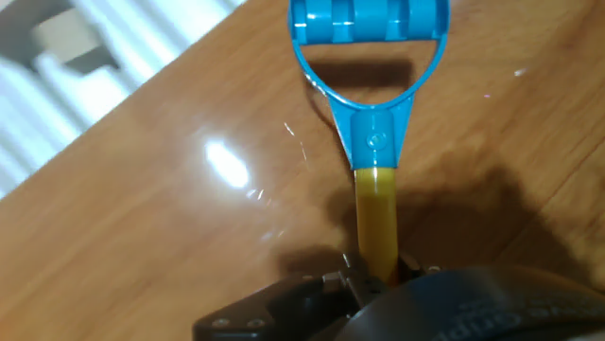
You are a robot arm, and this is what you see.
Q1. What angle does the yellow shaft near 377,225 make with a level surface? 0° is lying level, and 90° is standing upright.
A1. 3°

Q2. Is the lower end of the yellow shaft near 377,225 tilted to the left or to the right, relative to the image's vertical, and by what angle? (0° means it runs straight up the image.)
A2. 4° right

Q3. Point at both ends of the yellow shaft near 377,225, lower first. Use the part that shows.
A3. 382,286 and 373,168

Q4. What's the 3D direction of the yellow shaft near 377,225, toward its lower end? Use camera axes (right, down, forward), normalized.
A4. [0.07, 1.00, -0.06]

